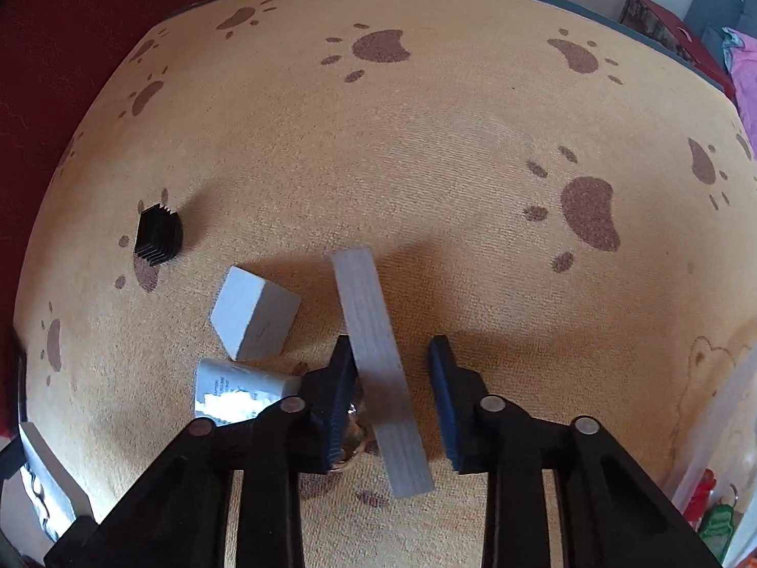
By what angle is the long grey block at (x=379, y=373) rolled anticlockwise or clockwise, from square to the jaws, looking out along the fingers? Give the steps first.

Ends: upper (x=349, y=248); lower (x=414, y=496)
Axis, lower to upper (right, down, forward): x=-0.24, y=-0.95, z=0.21
Fingers: x=0.05, y=-0.32, z=0.95
Result: anticlockwise by 17°

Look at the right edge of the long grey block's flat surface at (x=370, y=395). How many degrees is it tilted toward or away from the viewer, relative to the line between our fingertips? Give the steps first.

Normal (right, down, forward): x=-0.05, y=-0.21, z=-0.98
Line between the fingertips: x=1.00, y=0.00, z=-0.05
Result: 0°

